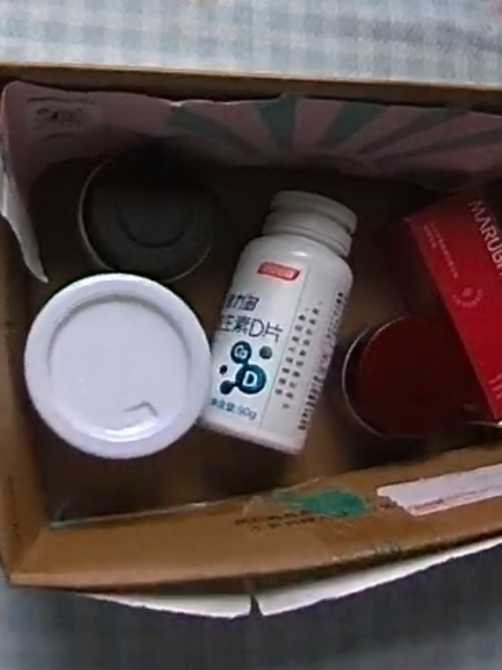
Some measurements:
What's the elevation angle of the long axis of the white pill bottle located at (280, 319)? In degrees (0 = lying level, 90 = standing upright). 5°
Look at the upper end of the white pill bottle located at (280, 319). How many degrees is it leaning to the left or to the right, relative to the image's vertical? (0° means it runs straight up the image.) right by 16°
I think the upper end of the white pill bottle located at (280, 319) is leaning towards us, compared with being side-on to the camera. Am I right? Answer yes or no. no
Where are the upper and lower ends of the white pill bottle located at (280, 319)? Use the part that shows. (314, 194) and (245, 443)
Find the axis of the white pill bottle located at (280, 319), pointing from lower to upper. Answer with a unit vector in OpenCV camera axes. x=0.27, y=-0.94, z=0.19
